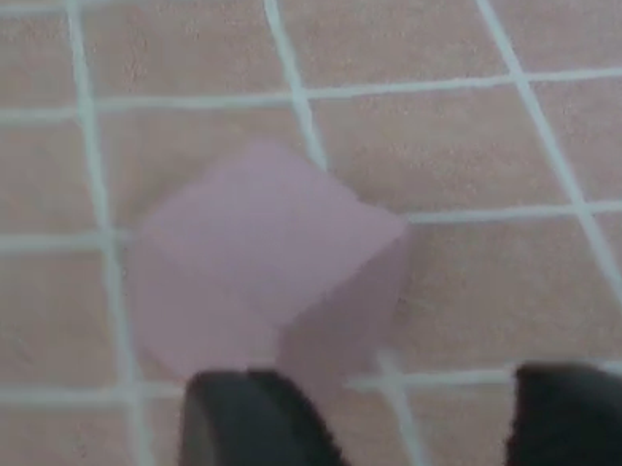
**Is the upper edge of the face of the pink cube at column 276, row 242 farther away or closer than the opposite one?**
farther away

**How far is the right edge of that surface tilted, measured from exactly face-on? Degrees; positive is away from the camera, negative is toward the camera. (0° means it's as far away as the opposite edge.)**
6

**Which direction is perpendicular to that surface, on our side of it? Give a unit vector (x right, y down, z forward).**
(0.09, -0.66, -0.75)

